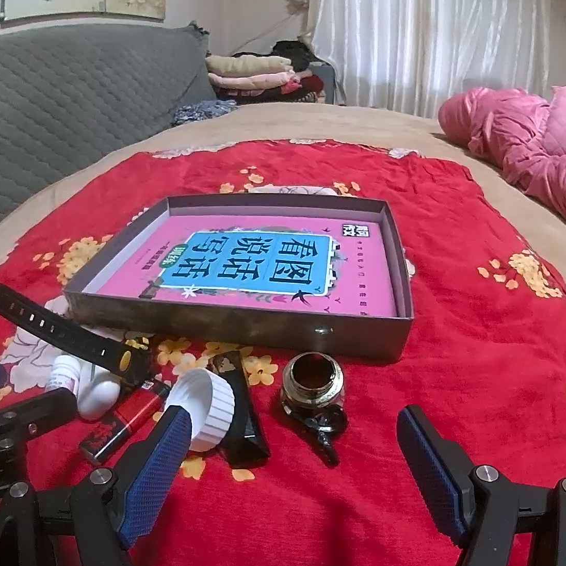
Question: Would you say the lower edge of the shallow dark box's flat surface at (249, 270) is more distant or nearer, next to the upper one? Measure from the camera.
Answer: Nearer

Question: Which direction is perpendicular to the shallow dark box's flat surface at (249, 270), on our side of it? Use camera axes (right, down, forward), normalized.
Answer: x=-0.04, y=-0.81, z=-0.58

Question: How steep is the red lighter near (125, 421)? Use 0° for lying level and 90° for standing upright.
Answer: 11 degrees

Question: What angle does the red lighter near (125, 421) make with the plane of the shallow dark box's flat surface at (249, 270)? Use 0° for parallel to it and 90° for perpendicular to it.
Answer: 10 degrees

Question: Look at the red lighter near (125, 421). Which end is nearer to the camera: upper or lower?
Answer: Lower

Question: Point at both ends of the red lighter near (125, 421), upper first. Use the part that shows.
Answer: (164, 381) and (86, 460)

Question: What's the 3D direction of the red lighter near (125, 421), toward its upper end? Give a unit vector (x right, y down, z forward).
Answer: x=0.42, y=-0.40, z=0.82

